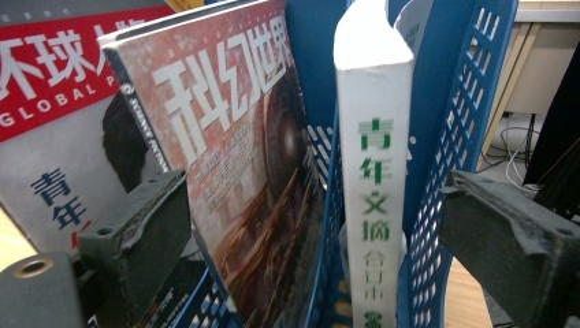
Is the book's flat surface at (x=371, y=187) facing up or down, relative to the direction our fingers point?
Down

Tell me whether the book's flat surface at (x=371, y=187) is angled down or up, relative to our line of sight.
Down

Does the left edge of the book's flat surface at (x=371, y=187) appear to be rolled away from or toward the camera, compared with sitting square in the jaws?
Away

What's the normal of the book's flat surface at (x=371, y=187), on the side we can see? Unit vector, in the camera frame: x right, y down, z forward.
(-0.15, 0.54, -0.83)

